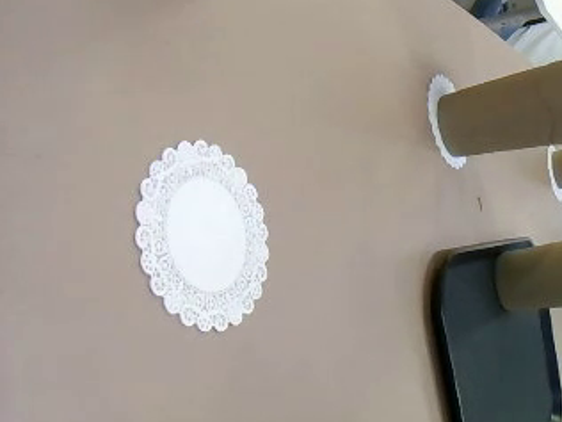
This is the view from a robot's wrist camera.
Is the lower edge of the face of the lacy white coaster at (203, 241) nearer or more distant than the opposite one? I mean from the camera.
nearer
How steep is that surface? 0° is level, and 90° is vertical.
0 deg
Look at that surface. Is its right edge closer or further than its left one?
further
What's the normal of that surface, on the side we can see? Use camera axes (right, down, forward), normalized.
x=0.78, y=-0.19, z=-0.60
